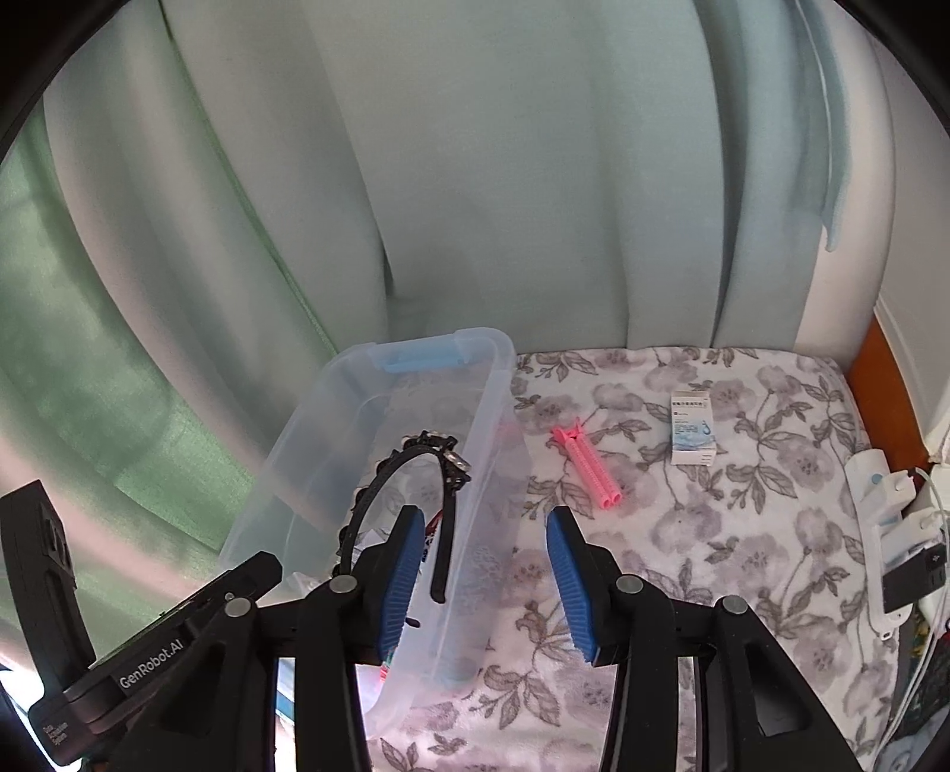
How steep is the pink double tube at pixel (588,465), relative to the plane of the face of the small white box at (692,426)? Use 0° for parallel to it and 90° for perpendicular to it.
0°.

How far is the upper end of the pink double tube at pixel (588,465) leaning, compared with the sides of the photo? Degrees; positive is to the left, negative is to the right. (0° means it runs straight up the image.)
33

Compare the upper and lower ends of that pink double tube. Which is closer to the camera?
The lower end.

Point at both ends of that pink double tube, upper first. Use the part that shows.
(561,422) and (615,507)

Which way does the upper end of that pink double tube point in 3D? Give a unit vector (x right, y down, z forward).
(-0.28, -0.58, 0.76)

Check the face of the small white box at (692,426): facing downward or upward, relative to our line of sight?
Upward.

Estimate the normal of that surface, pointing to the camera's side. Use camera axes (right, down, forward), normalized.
(-0.34, -0.68, -0.65)

